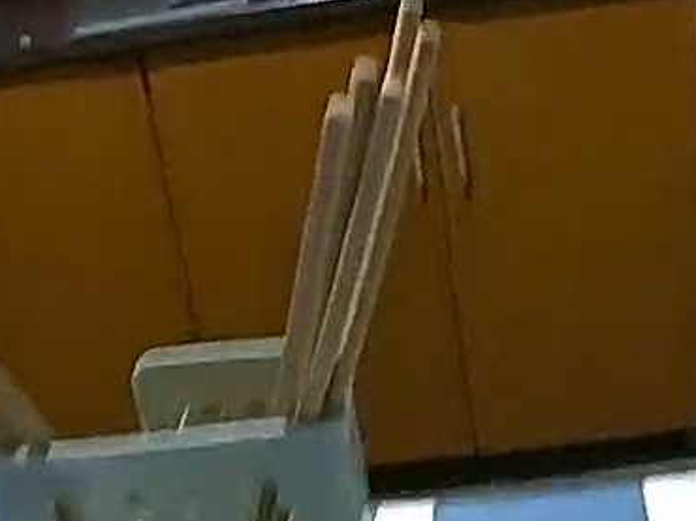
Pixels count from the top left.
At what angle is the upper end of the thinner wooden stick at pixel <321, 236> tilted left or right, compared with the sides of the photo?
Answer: 12 degrees right
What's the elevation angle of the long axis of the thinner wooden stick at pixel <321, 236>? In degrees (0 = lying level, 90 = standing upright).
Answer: 66 degrees
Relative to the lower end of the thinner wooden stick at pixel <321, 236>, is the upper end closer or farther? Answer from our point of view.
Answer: Closer
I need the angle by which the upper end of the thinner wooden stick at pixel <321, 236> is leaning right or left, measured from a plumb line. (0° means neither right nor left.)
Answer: 19 degrees right
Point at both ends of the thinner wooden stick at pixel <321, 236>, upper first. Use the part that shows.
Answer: <360, 59> and <283, 413>
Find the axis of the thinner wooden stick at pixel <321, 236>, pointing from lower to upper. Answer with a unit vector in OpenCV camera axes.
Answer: (0.19, -0.82, -0.55)
